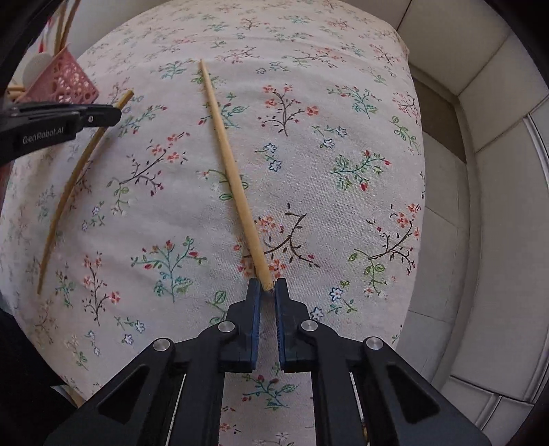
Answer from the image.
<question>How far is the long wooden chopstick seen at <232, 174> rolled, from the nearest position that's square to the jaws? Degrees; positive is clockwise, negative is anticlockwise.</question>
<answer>-19</answer>
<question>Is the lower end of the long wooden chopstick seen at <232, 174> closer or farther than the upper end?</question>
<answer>Closer</answer>
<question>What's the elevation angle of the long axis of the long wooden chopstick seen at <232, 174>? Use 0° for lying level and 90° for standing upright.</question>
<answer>0 deg</answer>
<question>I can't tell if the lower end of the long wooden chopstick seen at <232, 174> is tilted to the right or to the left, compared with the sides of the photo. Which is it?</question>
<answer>To the right</answer>
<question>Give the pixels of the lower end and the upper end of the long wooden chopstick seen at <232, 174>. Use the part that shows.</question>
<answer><268, 290> and <202, 59></answer>
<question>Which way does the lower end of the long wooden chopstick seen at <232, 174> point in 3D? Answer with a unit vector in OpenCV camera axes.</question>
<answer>[0.31, 0.93, -0.19]</answer>
